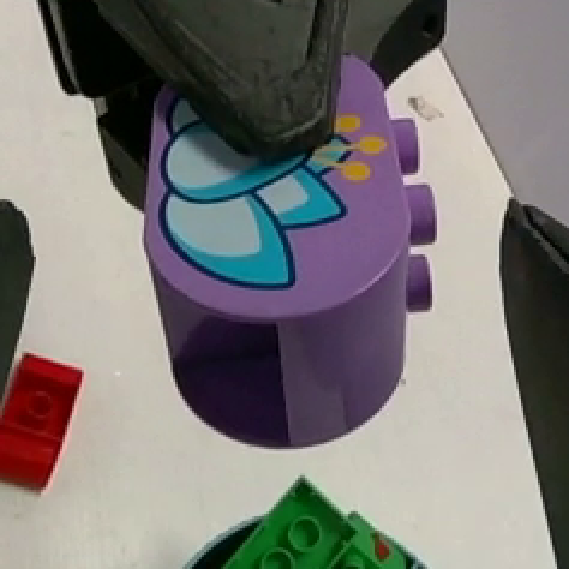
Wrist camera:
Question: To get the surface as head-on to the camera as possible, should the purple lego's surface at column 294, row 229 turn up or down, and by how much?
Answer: turn it 41° down

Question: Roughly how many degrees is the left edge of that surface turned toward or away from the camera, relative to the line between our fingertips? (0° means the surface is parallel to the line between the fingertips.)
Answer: 3° away

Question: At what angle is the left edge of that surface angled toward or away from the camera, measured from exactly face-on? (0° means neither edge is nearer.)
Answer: 4° away

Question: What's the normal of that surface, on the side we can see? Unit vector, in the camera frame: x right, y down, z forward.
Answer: x=-0.07, y=-0.61, z=-0.79

